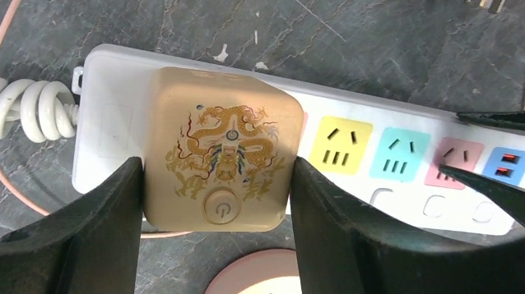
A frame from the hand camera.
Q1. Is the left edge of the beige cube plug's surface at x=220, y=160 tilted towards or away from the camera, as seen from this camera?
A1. Towards the camera.

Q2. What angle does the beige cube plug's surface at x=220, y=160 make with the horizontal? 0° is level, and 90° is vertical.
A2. 7 degrees.

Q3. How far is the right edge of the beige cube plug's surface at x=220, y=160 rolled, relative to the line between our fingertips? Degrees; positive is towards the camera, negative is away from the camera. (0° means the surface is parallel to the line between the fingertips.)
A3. -10

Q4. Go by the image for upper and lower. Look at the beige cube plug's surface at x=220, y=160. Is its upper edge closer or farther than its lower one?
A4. Closer.

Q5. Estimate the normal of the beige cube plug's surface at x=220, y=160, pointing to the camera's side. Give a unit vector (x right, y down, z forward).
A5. [0.28, 0.27, -0.92]

